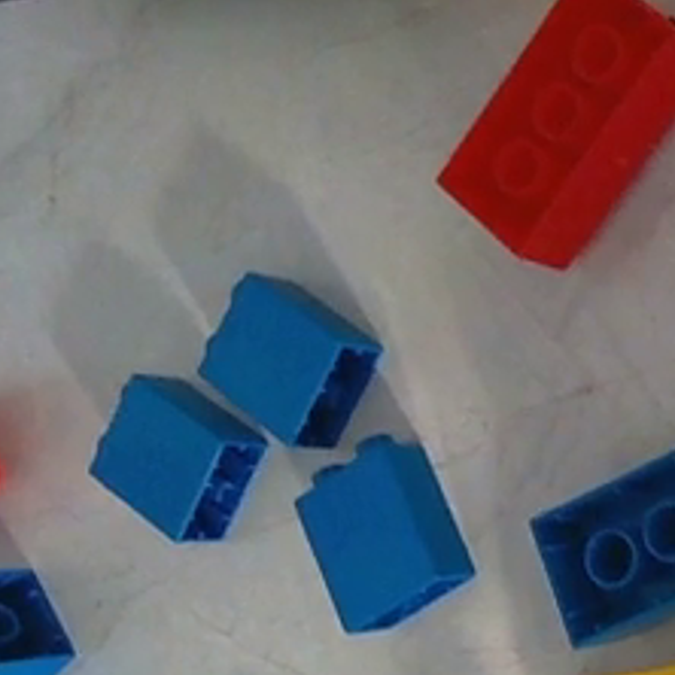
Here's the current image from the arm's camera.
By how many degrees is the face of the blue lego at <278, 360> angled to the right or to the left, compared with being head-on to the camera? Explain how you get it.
Normal (right, down, forward): x=-0.69, y=-0.11, z=-0.71
Result: 46 deg to the left
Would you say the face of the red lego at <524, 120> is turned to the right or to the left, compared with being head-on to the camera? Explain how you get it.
Normal (right, down, forward): x=-0.61, y=-0.03, z=-0.79
Result: to the left
